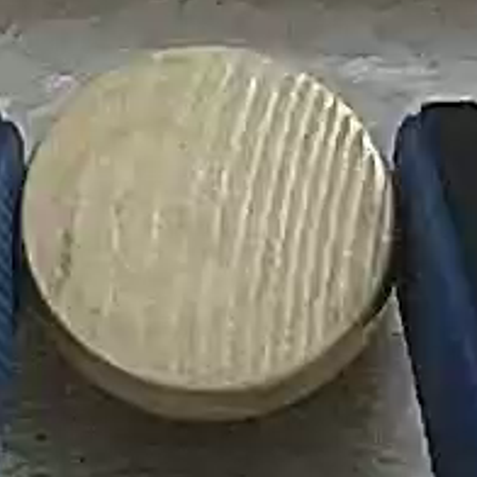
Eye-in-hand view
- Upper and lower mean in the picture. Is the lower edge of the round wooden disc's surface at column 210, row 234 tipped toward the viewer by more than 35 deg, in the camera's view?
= no
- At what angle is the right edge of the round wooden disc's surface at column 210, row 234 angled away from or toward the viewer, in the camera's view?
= away from the viewer by 3 deg
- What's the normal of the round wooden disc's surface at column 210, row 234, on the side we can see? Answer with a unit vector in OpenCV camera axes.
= (0.08, -0.24, -0.97)
